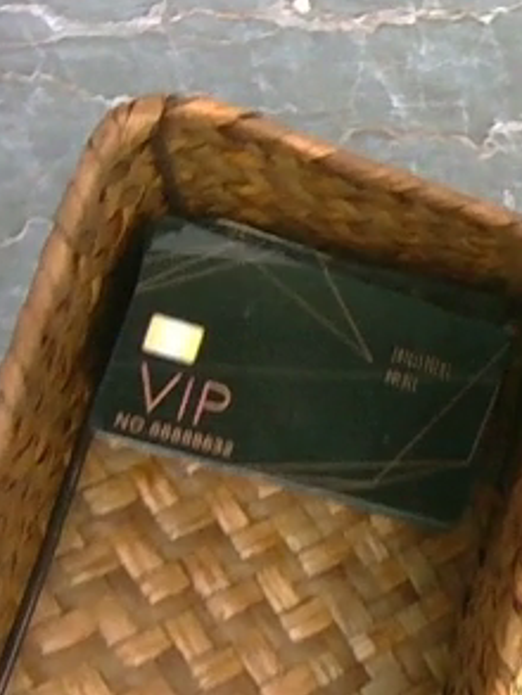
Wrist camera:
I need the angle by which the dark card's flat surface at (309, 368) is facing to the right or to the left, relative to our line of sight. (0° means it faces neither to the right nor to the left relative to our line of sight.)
right by 2°

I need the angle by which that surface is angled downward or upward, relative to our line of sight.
up by 13°

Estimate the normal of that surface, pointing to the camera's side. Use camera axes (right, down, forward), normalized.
x=0.00, y=-0.25, z=-0.97

